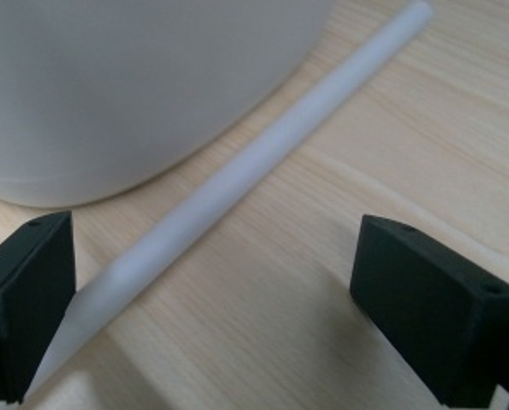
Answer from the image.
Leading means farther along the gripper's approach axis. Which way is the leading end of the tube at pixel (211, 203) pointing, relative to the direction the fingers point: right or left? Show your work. Ends: right (429, 4); left (13, 381)
Axis, left to right (right, down, forward): [0.63, -0.62, 0.47]
Fingers: [-0.20, -0.31, 0.93]
Result: Right
